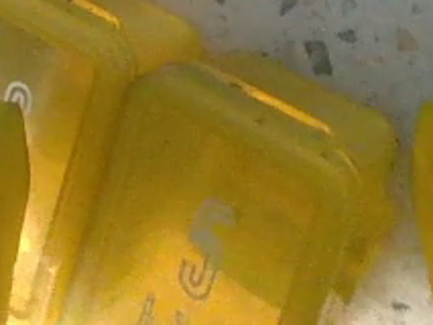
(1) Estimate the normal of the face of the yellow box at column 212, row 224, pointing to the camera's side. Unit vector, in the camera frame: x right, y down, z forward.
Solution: [-0.43, 0.29, -0.86]
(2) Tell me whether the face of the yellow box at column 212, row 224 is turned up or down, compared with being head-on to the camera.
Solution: down
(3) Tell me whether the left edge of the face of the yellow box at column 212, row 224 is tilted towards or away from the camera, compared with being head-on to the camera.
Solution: away
